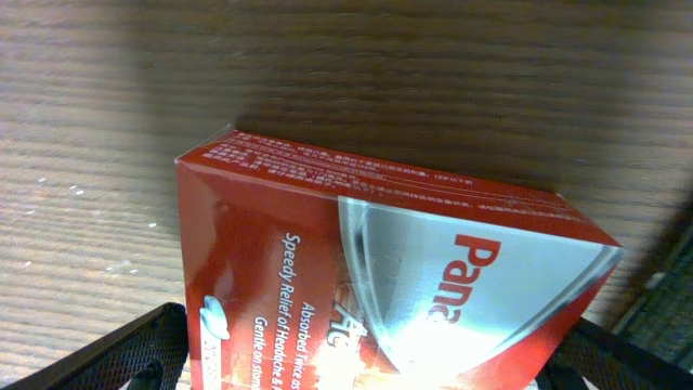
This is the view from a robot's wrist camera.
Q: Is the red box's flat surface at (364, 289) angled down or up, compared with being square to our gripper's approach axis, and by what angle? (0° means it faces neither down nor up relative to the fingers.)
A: up by 2 deg
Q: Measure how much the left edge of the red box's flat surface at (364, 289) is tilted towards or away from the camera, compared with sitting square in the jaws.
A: away from the camera by 4 deg
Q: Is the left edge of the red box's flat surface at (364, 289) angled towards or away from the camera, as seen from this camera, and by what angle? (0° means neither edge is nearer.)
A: away from the camera by 3 deg
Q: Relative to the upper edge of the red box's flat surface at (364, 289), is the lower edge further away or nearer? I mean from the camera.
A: further away
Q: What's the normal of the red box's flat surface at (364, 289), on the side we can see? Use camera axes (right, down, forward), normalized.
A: [-0.09, 0.40, -0.91]
